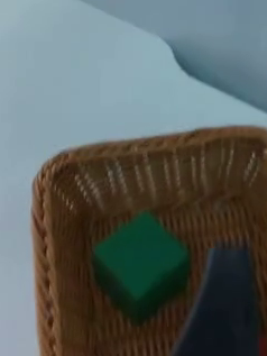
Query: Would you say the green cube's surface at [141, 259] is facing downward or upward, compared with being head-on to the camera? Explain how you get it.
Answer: Normal (right, down, forward): [-0.01, -0.56, -0.83]
Result: Upward.
